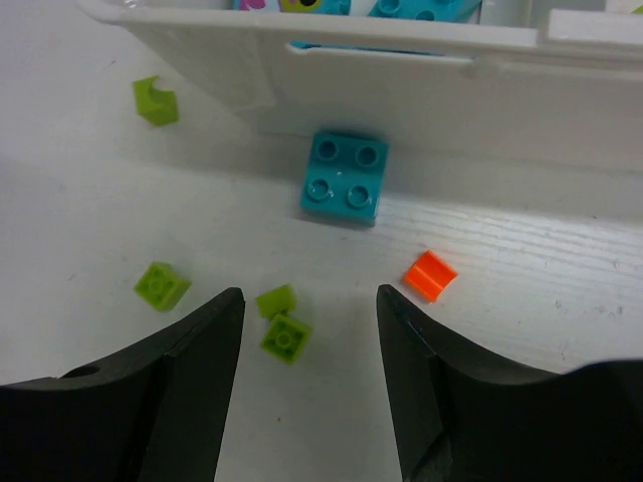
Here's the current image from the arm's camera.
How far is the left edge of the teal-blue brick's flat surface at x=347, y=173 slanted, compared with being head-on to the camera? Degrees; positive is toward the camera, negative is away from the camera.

-4

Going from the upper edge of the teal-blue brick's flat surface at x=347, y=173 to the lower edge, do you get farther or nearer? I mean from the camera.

nearer

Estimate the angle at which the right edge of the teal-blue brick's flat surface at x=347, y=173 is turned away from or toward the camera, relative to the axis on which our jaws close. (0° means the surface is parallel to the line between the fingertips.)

7 degrees toward the camera

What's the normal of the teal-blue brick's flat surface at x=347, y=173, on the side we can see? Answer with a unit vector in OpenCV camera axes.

x=-0.13, y=-0.10, z=-0.99

